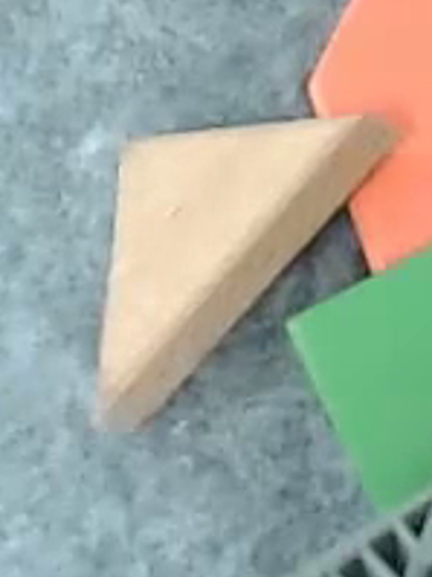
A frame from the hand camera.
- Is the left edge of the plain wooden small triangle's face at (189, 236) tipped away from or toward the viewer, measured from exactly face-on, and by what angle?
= Away by 37 degrees
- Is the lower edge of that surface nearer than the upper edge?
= Yes
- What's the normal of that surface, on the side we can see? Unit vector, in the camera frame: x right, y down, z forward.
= x=-0.56, y=-0.29, z=-0.78
